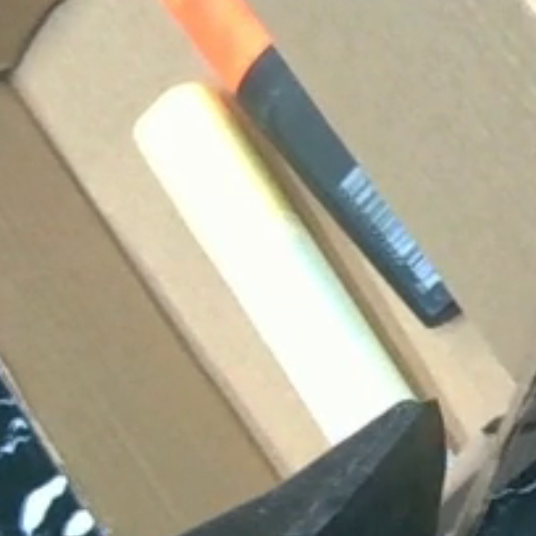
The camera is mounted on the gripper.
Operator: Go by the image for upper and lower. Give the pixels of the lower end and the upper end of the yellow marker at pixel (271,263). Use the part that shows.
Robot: (374,421) and (162,95)
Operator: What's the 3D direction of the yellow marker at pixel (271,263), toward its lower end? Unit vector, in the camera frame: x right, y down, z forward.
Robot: (0.50, 0.81, -0.31)
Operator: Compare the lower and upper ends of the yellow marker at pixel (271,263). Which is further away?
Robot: upper
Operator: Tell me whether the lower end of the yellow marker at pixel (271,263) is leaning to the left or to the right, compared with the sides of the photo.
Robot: right
